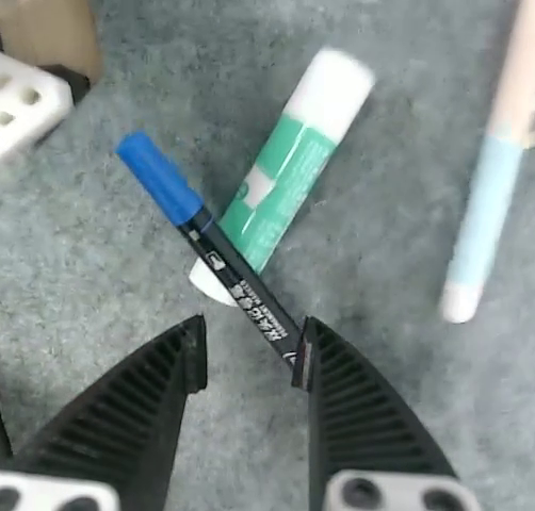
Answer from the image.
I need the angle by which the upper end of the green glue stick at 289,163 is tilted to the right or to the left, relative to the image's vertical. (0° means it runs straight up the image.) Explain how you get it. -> Ends: upper 350,56; lower 234,260
Result: To the right by 30 degrees.
